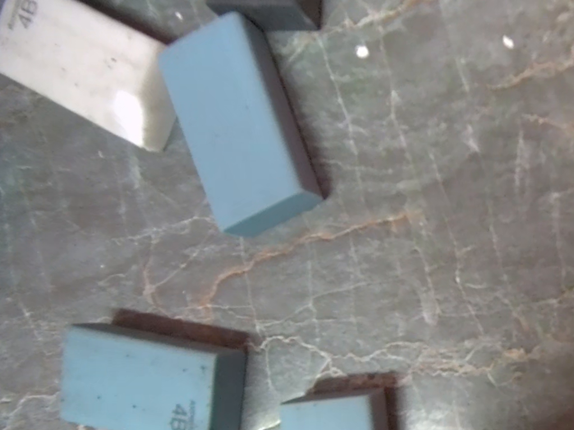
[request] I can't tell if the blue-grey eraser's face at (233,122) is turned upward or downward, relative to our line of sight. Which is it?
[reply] Upward
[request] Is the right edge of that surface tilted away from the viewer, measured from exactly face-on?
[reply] No
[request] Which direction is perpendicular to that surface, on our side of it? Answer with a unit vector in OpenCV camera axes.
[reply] (-0.62, -0.18, -0.76)
